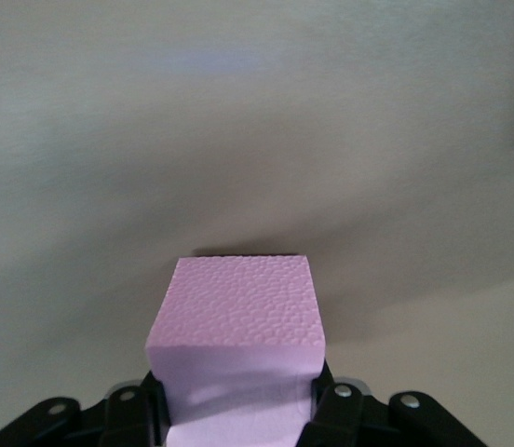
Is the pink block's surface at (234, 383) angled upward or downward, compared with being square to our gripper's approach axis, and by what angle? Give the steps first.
Normal (right, down, forward): [-0.02, 0.38, -0.93]
Fingers: [0.02, -0.11, 0.99]
Result: 16 degrees downward.
